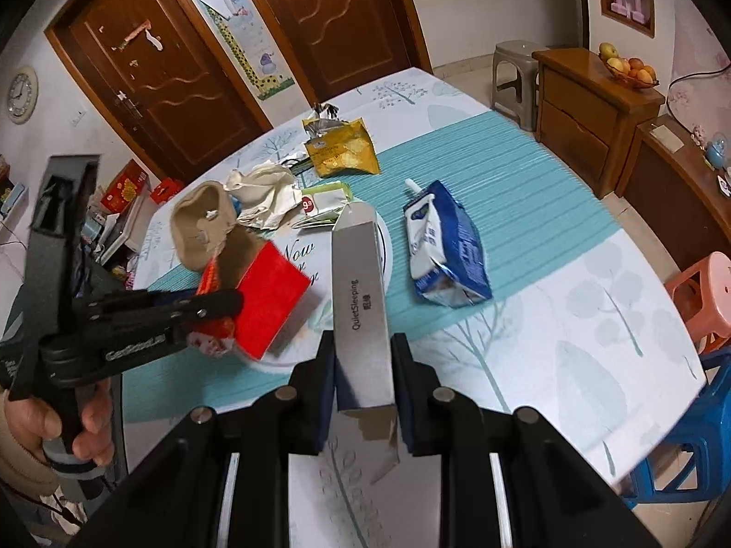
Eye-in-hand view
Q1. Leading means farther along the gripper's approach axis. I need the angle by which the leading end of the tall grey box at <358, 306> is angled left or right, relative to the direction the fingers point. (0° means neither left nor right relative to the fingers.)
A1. Left by 3 deg

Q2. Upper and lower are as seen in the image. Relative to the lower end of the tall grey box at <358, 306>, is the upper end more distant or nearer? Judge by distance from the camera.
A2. More distant

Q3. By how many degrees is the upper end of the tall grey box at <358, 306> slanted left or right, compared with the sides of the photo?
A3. Left by 3 deg

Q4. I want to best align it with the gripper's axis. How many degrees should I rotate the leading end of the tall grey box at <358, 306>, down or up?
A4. Turn it down by 32 deg

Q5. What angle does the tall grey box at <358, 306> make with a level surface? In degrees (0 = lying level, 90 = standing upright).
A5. 10 deg

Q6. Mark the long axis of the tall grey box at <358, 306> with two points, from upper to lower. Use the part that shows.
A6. <353, 202> and <363, 409>

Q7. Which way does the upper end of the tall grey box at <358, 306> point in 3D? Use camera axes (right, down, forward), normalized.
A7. [-0.06, -0.75, 0.66]

